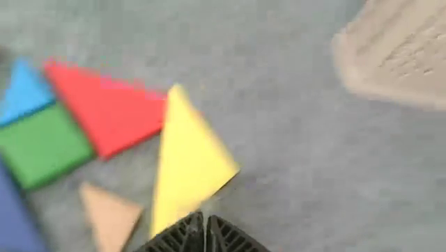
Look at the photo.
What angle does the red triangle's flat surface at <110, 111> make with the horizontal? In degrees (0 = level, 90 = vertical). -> 2°
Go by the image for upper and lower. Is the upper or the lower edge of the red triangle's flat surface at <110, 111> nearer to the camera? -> lower
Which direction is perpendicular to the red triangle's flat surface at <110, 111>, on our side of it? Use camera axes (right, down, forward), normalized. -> [0.34, -0.48, -0.81]
